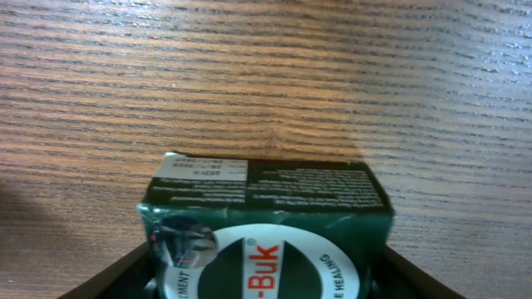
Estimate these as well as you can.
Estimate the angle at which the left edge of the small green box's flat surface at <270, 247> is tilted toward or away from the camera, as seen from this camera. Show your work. Normal (right, down, forward): x=0.01, y=0.37, z=-0.93
Result: 2 degrees toward
